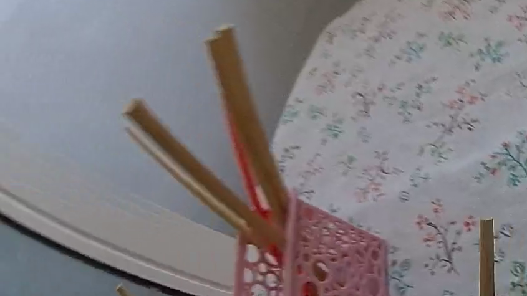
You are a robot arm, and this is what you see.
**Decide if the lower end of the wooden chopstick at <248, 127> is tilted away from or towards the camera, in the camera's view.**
away

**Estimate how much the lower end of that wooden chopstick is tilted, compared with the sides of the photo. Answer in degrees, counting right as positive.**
20

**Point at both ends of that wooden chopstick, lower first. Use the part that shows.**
<289, 222> and <217, 29>

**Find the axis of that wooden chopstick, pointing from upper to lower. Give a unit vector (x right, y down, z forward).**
[0.33, 0.78, 0.53]

